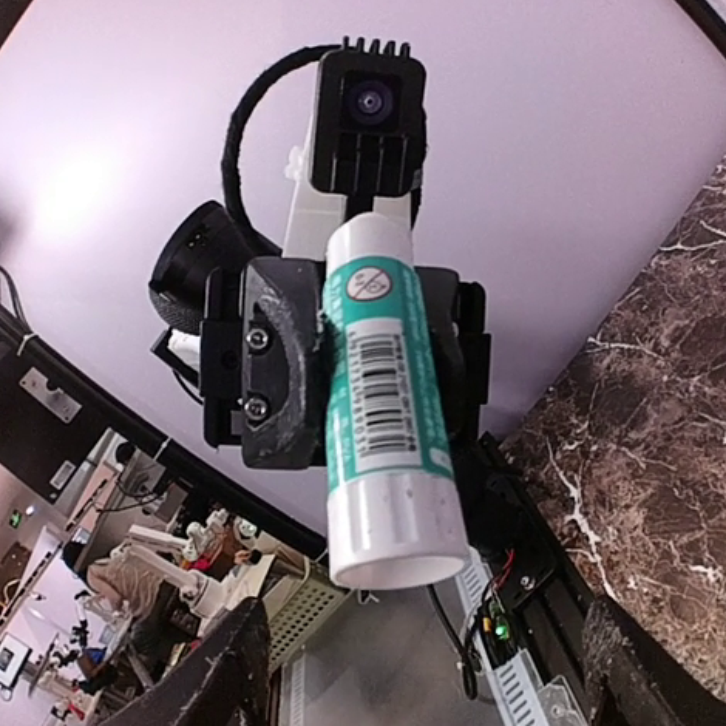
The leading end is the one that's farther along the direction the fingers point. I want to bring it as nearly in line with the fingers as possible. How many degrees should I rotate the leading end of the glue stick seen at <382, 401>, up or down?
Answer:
turn it down by 29 degrees
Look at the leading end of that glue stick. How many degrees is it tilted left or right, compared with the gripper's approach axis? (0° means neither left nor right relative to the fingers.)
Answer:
left by 8 degrees
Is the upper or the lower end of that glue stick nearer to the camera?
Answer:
the lower end
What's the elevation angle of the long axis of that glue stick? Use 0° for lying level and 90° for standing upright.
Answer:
24 degrees
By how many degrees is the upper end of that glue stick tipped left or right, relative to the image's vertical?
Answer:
left by 6 degrees
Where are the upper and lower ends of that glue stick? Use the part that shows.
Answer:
<365, 213> and <404, 588>
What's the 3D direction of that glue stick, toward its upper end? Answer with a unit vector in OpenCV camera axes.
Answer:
(-0.06, -0.81, 0.58)
